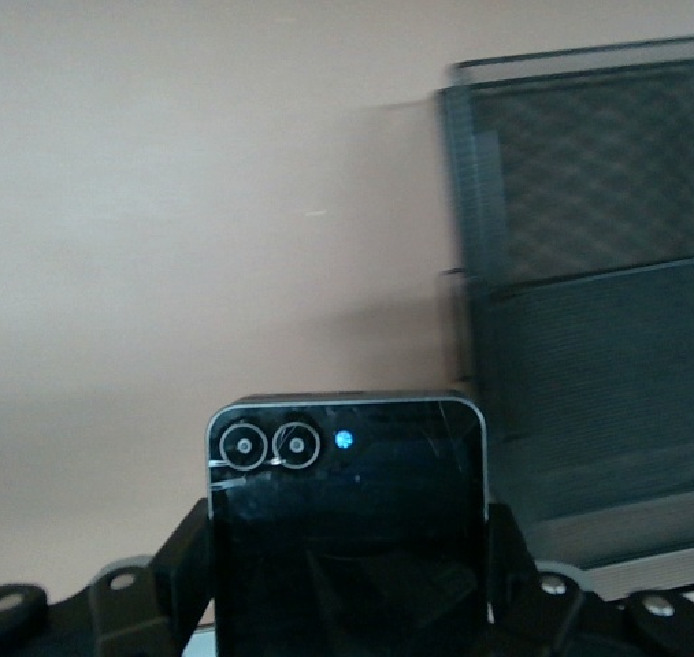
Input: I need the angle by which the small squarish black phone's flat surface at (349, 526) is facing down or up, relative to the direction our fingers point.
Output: Up by 4 degrees.
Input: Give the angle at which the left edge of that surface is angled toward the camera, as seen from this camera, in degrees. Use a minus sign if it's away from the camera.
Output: -2
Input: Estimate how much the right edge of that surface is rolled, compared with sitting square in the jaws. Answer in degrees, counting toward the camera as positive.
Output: -2
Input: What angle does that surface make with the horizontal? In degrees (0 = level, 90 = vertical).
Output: 8 degrees.
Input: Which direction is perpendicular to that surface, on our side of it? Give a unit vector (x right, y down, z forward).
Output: x=-0.05, y=0.05, z=-1.00
